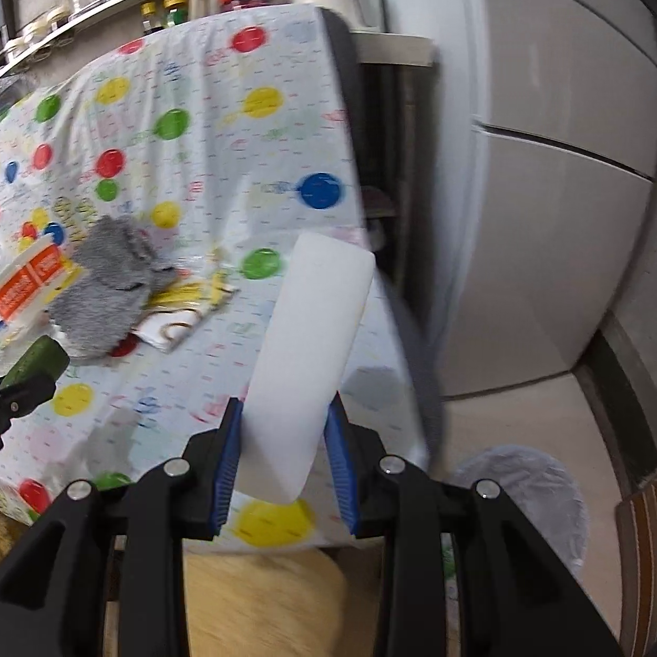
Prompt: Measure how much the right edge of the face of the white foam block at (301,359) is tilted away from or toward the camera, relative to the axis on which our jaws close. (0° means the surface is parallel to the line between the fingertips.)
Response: 7 degrees toward

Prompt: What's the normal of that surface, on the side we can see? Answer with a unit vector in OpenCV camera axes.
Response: (0.02, -0.03, -1.00)

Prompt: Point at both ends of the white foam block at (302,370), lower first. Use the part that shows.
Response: (260,499) and (339,240)

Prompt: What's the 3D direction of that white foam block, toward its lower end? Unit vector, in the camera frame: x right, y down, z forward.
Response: (-0.28, 0.96, -0.03)

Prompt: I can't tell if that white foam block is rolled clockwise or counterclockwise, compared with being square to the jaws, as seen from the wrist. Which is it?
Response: clockwise

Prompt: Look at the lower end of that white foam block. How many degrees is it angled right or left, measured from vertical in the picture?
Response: 17 degrees left

